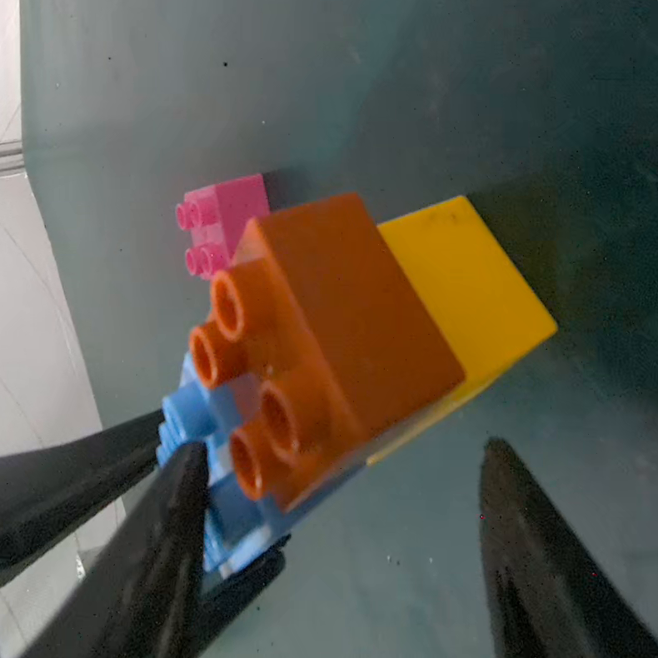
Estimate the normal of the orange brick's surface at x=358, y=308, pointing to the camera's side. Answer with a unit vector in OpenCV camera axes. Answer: (0.34, -0.42, -0.84)
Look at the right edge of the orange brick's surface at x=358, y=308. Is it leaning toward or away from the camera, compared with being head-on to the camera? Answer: Away.
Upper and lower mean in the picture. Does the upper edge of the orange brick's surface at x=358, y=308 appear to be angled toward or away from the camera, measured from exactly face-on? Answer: Away.
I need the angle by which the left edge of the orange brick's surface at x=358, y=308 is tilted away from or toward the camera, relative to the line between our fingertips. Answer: 20° toward.
